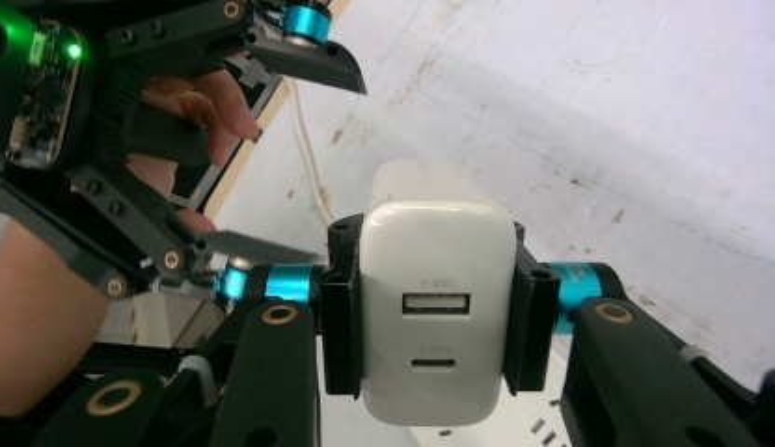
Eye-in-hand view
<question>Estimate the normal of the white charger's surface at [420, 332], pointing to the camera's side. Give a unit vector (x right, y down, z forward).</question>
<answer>x=-0.01, y=0.28, z=-0.96</answer>
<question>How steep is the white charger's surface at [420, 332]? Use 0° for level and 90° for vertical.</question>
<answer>54°</answer>
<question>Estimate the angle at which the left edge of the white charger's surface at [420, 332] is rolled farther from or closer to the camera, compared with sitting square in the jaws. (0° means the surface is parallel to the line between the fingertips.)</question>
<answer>2° farther from the camera</answer>
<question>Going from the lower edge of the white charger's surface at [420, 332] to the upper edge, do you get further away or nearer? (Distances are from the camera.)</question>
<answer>Nearer</answer>
